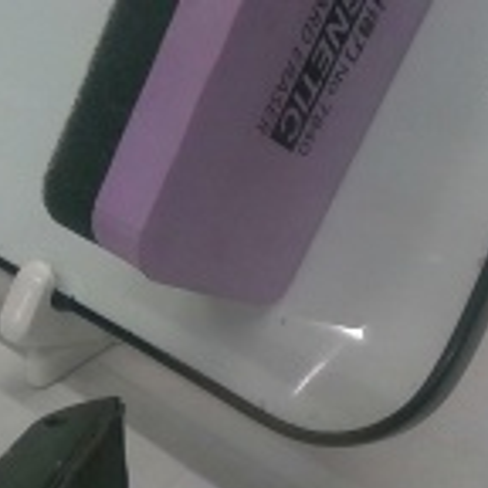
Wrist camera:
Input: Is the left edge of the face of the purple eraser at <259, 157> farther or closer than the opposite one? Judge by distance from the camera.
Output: Closer.
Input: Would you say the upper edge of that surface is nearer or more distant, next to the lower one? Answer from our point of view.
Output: Nearer.
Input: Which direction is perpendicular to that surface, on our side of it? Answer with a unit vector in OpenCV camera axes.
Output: (0.69, 0.38, -0.62)
